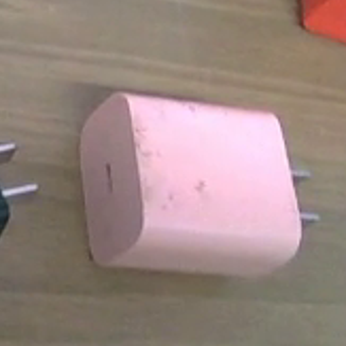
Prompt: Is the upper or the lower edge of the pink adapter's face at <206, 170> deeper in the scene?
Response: The upper edge

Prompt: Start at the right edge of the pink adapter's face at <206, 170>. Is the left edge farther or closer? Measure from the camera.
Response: Closer

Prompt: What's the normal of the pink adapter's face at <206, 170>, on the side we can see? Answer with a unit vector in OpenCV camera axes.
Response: (0.51, -0.38, -0.77)

